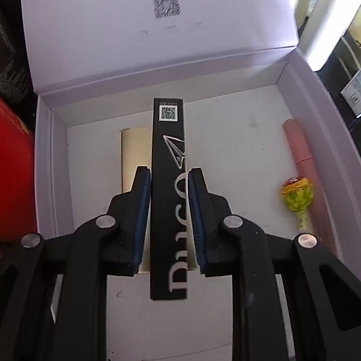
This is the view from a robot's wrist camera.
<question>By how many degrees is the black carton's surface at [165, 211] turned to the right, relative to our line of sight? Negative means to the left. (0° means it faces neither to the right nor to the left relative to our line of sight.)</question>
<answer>4</answer>
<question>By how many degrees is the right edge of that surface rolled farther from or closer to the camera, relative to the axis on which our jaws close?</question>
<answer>Farther from the camera by 3 degrees.</answer>
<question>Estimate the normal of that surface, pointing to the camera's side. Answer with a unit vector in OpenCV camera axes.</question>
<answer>x=0.13, y=-0.25, z=-0.96</answer>
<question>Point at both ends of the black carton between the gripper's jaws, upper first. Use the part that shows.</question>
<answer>[166, 98] and [170, 300]</answer>
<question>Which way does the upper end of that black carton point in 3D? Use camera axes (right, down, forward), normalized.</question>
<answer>x=-0.04, y=-0.97, z=0.24</answer>
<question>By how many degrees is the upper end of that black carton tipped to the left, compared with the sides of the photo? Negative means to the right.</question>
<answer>1</answer>
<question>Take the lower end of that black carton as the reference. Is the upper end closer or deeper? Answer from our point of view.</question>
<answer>Deeper.</answer>
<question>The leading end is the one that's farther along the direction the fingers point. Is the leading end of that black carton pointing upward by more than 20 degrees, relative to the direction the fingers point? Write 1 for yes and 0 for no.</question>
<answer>1</answer>
